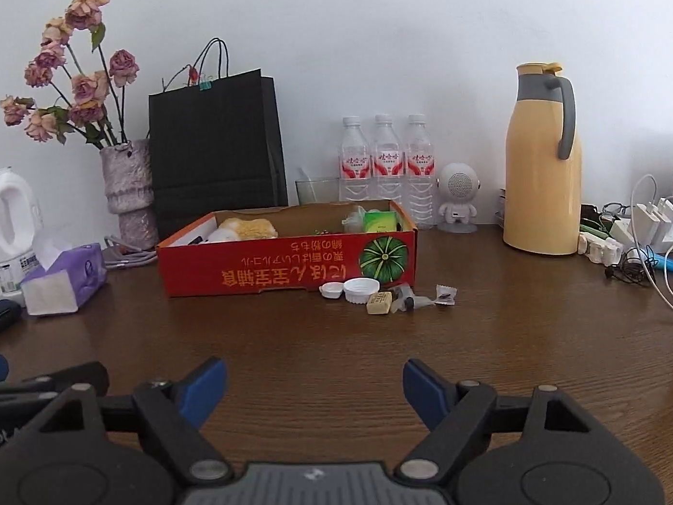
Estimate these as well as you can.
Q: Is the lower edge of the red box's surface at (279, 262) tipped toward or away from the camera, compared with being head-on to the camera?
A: Away.
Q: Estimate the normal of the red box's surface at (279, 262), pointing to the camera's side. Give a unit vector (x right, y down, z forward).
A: (-0.01, 0.35, -0.94)
